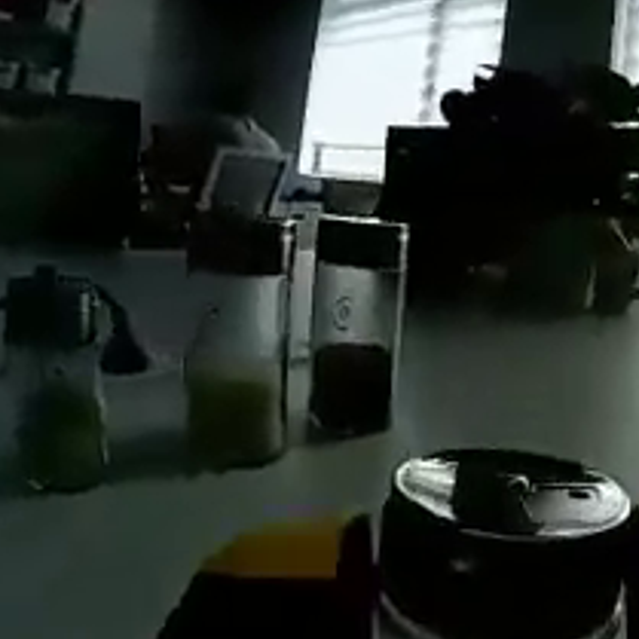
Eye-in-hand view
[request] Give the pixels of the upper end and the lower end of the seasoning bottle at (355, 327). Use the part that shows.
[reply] (364, 218) and (350, 437)
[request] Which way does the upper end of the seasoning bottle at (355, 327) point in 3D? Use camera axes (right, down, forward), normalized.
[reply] (0.06, -0.98, -0.20)
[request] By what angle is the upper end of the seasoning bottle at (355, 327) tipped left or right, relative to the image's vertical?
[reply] Right by 4°.
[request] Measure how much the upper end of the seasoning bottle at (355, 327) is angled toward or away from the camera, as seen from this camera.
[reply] Toward by 13°.
